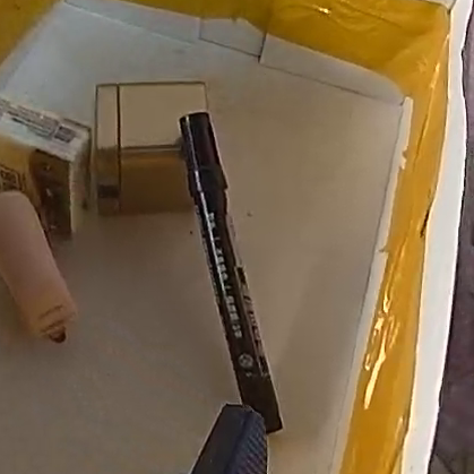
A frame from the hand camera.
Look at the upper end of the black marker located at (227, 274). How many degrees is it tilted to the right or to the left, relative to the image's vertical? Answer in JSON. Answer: {"direction": "left", "degrees": 14}
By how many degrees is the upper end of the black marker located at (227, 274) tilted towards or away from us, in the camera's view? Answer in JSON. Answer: {"direction": "away", "degrees": 4}
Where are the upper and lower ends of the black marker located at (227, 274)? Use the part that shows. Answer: (191, 114) and (268, 433)
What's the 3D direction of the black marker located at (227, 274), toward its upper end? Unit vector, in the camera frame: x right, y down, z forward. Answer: x=-0.23, y=-0.97, z=0.12
